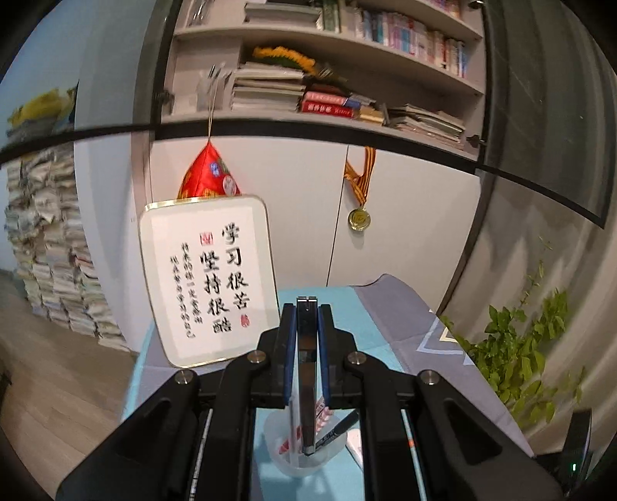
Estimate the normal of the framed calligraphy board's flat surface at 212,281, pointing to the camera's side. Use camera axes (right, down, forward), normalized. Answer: [0.47, 0.03, -0.88]
